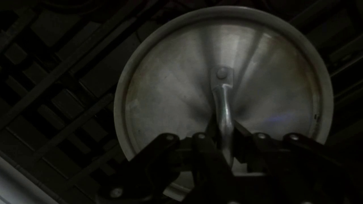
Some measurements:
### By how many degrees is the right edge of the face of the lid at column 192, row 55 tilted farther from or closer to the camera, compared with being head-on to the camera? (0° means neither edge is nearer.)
closer by 3°

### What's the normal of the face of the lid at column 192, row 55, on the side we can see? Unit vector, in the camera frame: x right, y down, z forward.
[-0.10, 0.18, -0.98]

